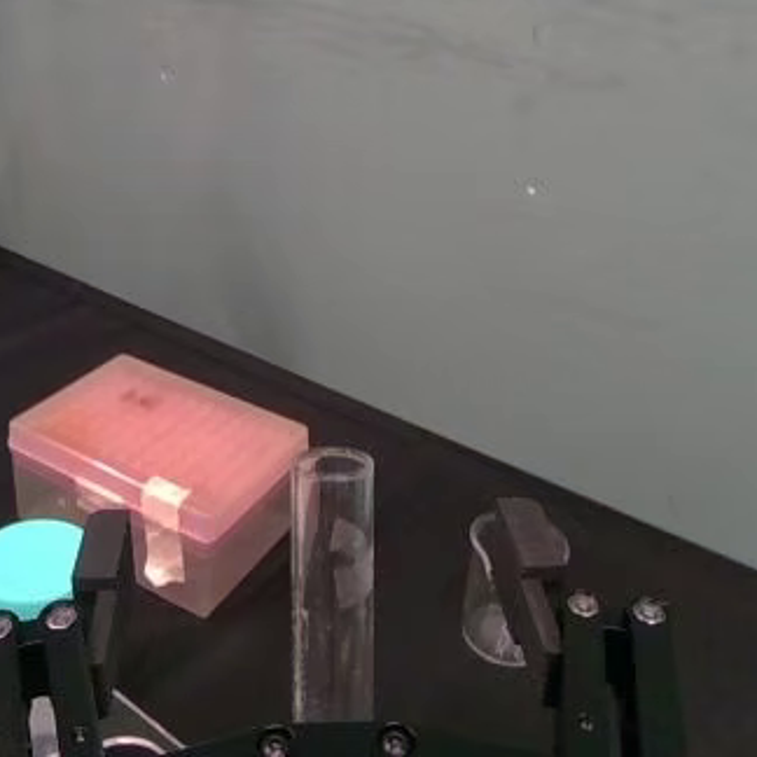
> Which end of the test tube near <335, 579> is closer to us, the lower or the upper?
The upper end
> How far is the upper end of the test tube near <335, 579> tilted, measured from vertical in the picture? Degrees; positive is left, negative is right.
1
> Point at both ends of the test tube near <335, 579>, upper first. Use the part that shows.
<333, 449> and <337, 722>
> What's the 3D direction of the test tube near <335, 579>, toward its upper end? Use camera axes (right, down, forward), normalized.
x=0.00, y=-0.97, z=-0.24
